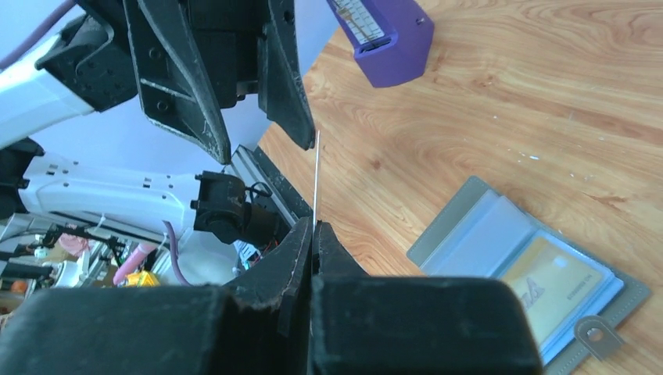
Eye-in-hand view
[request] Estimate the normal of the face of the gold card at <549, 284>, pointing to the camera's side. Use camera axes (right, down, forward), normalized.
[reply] [-0.67, -0.39, -0.63]
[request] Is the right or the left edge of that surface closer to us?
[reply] Right.
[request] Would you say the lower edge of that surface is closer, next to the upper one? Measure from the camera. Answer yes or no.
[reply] Yes.
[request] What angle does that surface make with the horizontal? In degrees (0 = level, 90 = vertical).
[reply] 1 deg.
